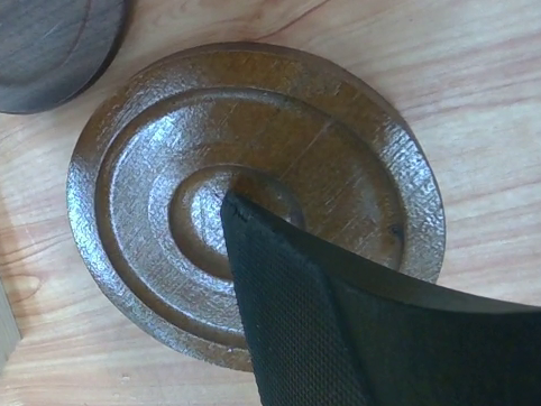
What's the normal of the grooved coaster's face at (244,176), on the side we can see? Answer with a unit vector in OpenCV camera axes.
x=-0.04, y=0.45, z=-0.89

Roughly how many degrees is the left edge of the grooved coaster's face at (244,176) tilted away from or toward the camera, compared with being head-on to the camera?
Away from the camera by 5 degrees.

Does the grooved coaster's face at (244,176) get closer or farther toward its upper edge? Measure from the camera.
Closer.

